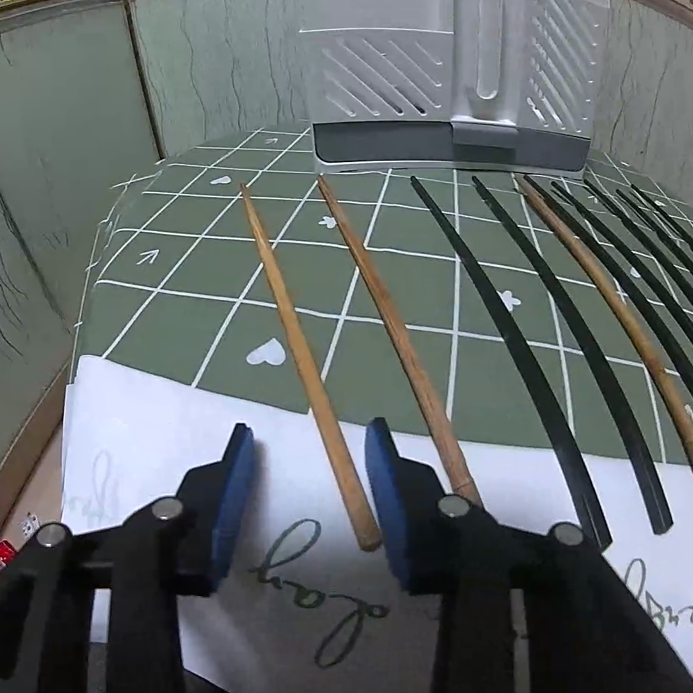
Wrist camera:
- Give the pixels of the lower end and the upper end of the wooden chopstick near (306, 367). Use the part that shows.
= (373, 550) and (241, 183)
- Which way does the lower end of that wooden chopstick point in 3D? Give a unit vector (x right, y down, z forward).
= x=0.33, y=0.70, z=-0.63
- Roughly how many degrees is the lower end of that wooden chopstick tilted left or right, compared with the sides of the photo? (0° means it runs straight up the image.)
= 20 deg right
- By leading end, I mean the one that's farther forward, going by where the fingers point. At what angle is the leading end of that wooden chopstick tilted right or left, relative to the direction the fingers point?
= 17 deg left
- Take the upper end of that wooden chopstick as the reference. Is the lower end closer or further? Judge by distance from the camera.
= closer
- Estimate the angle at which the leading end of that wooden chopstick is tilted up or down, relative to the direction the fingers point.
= 30 deg up
